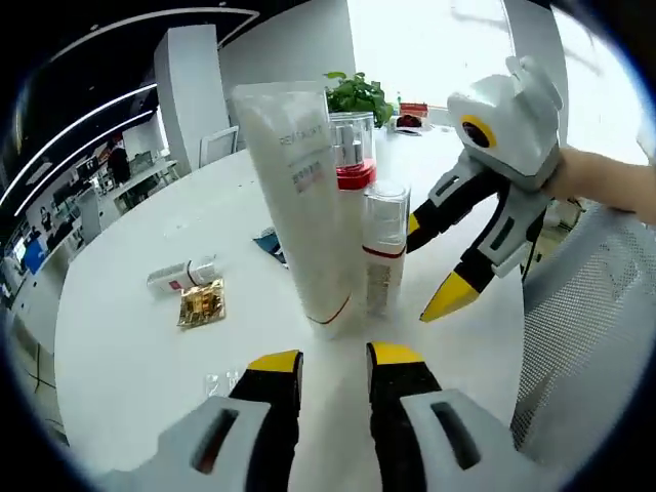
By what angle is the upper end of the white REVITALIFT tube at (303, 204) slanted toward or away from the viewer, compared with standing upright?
away by 1 degree
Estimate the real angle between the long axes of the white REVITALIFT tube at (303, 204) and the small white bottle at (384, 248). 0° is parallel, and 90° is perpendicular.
4 degrees
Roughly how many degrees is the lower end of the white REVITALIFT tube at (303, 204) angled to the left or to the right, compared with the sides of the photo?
right by 14 degrees
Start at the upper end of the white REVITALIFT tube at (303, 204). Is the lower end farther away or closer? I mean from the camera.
farther away
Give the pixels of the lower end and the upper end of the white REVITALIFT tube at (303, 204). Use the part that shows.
(338, 335) and (274, 75)
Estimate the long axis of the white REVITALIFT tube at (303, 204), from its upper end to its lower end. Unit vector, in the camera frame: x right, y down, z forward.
[0.17, 0.79, 0.59]
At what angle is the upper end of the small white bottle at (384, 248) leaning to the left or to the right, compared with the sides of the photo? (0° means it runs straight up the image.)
right by 3 degrees
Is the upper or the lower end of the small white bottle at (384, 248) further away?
lower
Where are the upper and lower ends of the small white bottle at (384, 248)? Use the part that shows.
(386, 180) and (378, 315)
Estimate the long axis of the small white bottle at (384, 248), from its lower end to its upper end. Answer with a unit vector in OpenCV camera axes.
[-0.11, -0.81, -0.58]
